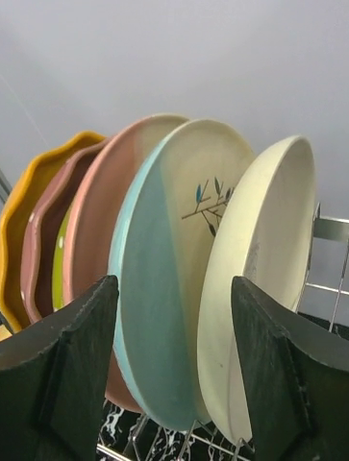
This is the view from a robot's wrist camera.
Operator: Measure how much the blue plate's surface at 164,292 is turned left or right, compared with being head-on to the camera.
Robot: 55° right
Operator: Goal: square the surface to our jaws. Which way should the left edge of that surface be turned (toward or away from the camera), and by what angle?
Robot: turn it 57° away from the camera
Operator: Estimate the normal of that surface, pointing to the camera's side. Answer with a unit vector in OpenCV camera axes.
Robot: [0.83, -0.04, -0.56]
